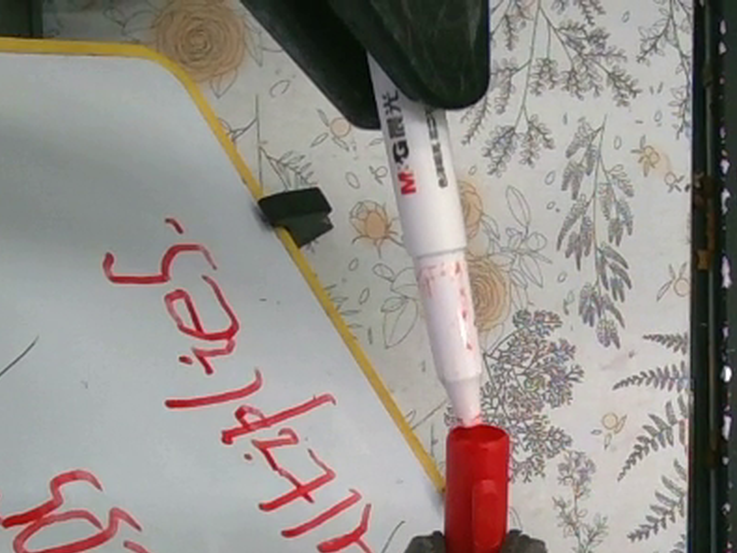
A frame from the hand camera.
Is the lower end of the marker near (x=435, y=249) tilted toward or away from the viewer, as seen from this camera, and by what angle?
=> Away from the viewer by 4°.
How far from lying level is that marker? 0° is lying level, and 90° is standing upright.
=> 18°.
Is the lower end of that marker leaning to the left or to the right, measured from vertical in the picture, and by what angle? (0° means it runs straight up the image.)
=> To the right by 11°.
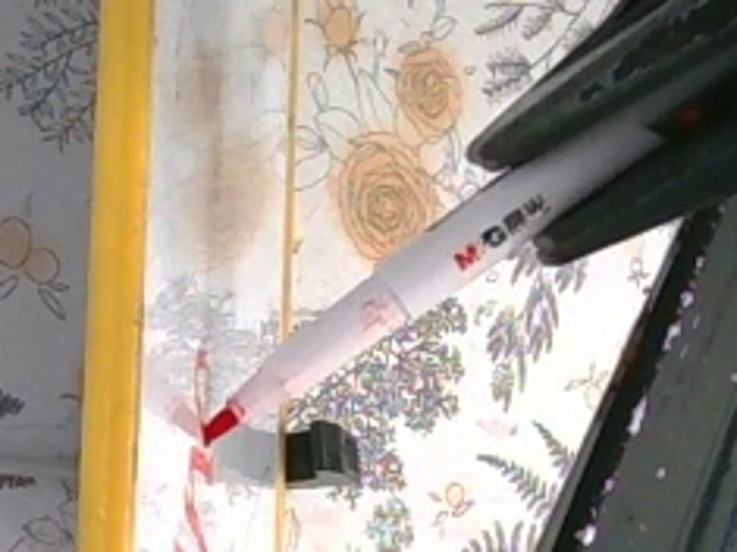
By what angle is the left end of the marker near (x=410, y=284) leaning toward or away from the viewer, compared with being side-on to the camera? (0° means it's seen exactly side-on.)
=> Away from the viewer by 3°.
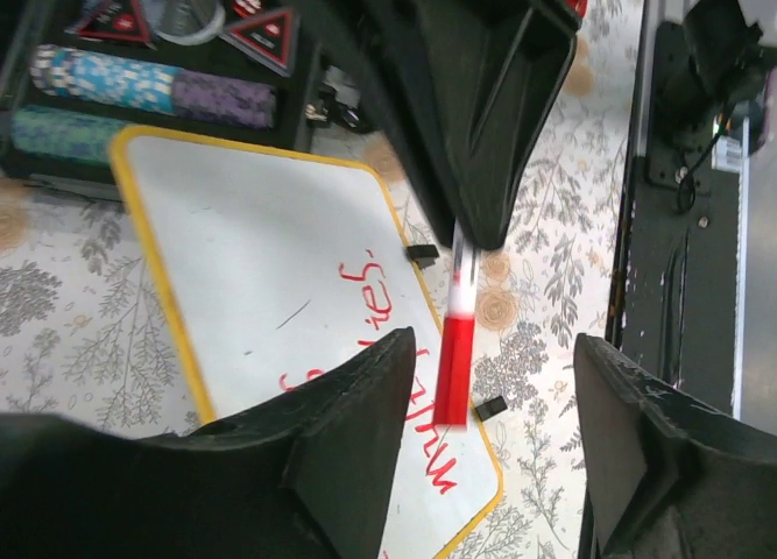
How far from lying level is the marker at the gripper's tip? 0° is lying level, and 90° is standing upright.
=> 9°.
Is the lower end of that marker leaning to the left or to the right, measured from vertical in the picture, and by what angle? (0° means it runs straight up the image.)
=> To the left by 5°.
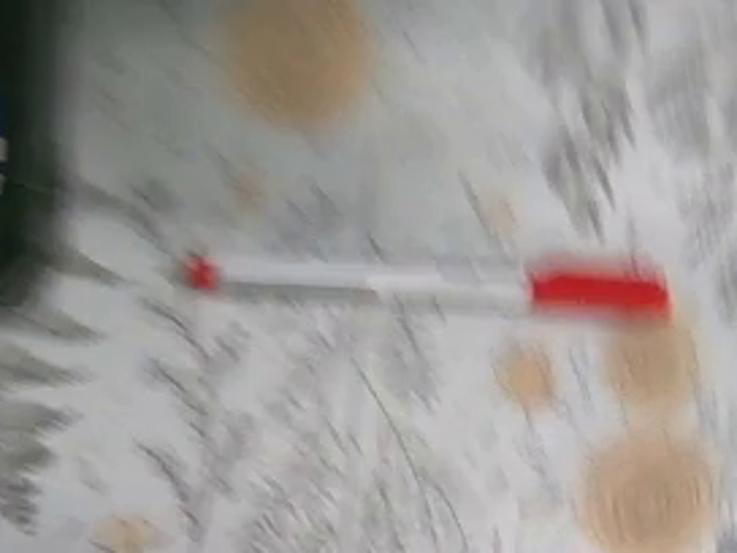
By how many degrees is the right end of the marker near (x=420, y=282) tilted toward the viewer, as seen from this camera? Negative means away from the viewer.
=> -7
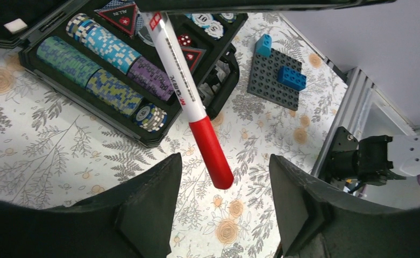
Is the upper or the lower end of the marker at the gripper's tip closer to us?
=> The upper end.
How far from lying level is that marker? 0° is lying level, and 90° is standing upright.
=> 19°.
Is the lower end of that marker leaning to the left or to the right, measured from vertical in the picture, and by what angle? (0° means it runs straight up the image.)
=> To the right by 22°.
